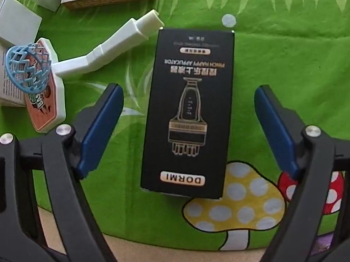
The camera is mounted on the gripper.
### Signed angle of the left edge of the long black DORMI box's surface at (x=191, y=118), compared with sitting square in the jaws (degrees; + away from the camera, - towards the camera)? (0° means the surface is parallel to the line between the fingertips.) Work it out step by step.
Normal (right, down, forward): (-0.16, 0.06, -0.99)
Line between the fingertips: (1.00, 0.02, -0.06)
Result: 6

